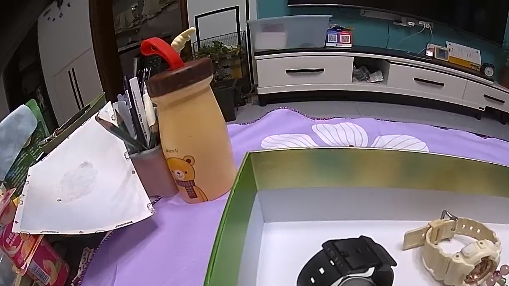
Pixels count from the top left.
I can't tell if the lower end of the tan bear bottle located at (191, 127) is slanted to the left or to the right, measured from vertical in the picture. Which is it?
right
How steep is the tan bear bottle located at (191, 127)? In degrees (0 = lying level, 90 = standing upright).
86°
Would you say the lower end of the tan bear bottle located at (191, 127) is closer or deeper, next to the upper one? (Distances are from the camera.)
deeper
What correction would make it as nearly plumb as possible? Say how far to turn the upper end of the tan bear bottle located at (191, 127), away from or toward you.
turn it toward me by 4°
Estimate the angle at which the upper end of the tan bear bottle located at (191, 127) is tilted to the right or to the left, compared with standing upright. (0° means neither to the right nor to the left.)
right by 1°
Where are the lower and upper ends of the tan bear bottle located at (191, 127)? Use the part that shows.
(213, 200) and (176, 54)
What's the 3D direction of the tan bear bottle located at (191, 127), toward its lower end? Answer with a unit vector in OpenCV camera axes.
x=0.17, y=0.91, z=0.37
